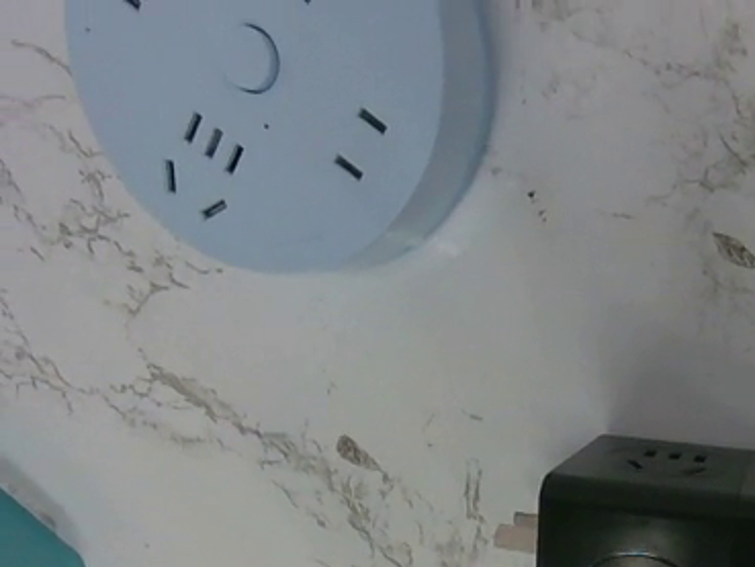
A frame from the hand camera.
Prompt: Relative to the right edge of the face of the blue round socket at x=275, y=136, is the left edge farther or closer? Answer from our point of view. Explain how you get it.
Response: Normal (right, down, forward): (-0.49, 0.10, -0.86)
Result: farther

